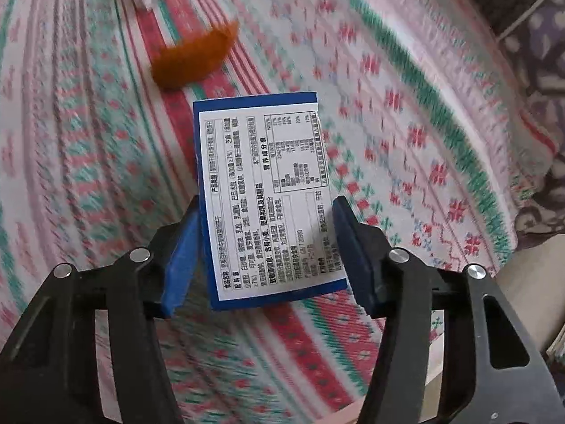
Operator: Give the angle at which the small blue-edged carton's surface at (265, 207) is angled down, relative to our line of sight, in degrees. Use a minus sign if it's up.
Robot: -1
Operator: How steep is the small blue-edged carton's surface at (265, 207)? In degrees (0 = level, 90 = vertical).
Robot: 7 degrees
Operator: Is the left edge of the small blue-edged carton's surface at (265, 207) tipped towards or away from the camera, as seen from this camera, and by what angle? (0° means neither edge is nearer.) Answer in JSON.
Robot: {"direction": "towards", "degrees": 8}
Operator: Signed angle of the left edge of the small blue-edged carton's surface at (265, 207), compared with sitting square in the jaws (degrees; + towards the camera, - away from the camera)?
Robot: 9
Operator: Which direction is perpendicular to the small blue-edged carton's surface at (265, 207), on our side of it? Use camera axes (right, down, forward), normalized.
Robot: (0.20, 0.00, -0.98)
